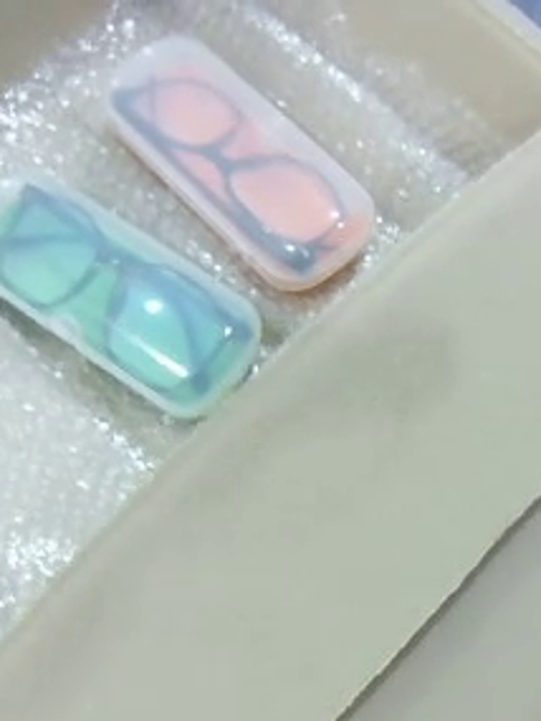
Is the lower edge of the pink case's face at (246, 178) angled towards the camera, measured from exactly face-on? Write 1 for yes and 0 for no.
1
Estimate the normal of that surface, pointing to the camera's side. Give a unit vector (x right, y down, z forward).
(-0.07, -0.42, -0.91)
